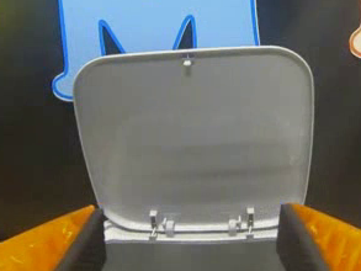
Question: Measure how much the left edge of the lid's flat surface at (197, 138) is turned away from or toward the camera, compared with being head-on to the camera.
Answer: 0 degrees

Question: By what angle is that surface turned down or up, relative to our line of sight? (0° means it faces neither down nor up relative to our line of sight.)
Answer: 30 degrees down

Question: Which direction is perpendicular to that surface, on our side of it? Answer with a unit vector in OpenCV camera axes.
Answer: x=-0.04, y=0.49, z=-0.87

